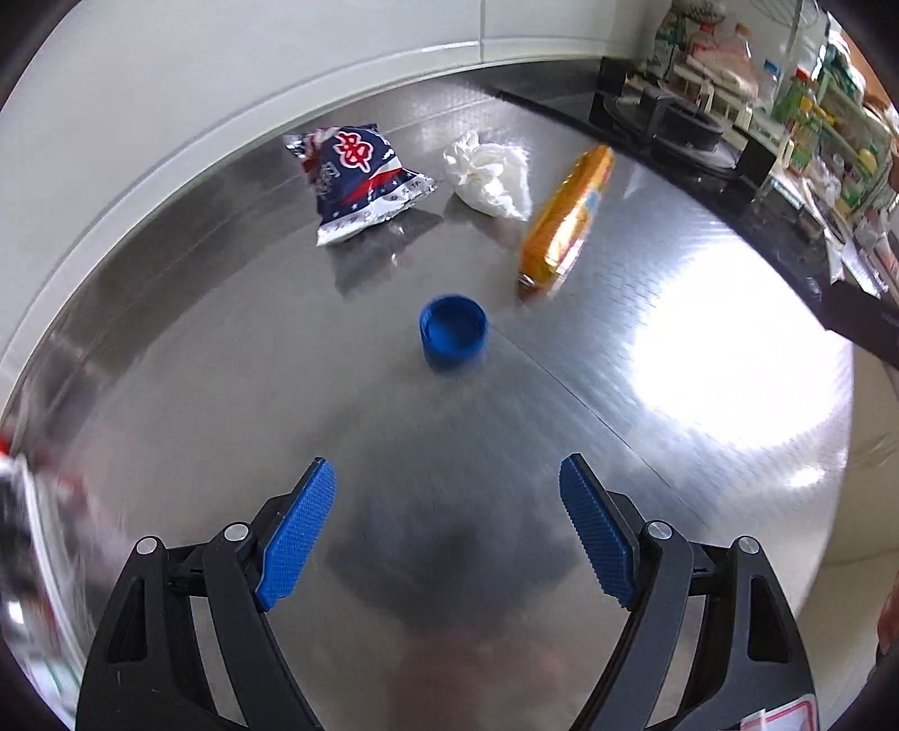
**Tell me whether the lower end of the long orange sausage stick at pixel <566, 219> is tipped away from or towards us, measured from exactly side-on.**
Towards us

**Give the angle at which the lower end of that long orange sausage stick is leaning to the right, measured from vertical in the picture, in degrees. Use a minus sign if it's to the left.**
-26

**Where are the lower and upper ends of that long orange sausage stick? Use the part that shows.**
<528, 295> and <602, 144>

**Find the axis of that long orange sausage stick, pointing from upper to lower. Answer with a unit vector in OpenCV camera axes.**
x=-0.48, y=0.82, z=-0.32

